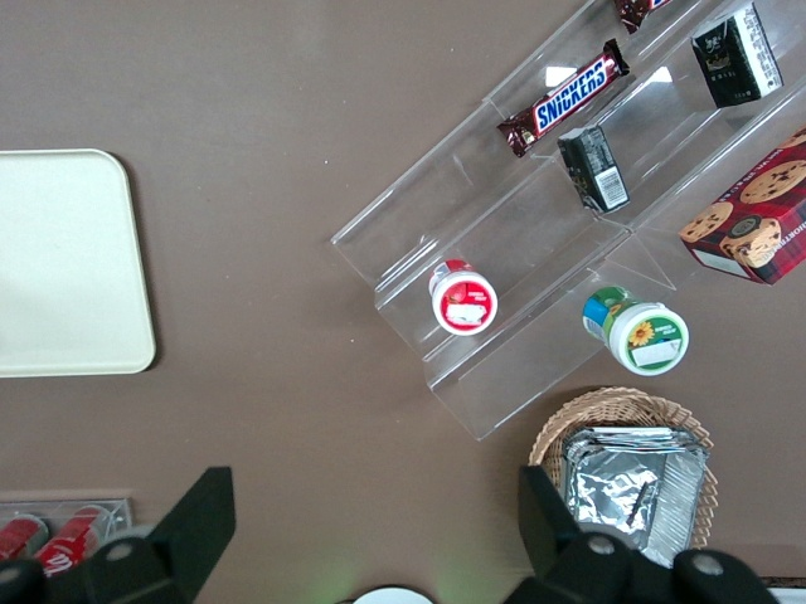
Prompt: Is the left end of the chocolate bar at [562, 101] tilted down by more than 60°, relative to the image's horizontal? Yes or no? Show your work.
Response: Ends: left [507, 143]; right [624, 54]
Result: No

